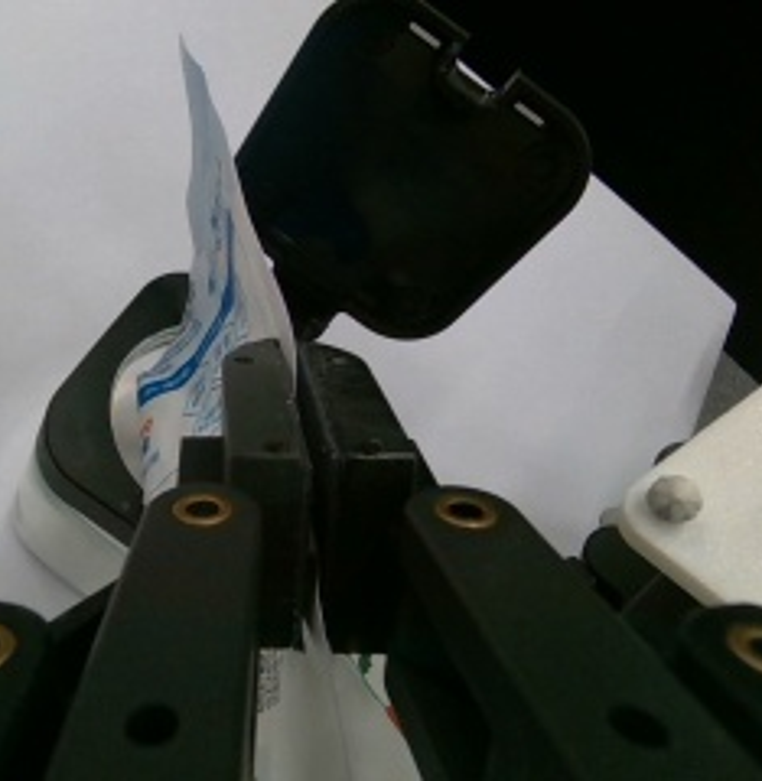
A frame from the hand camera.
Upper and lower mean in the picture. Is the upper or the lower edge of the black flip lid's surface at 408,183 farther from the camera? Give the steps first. Normal (right, down, forward): (-0.21, 0.56, -0.80)
Result: The lower edge
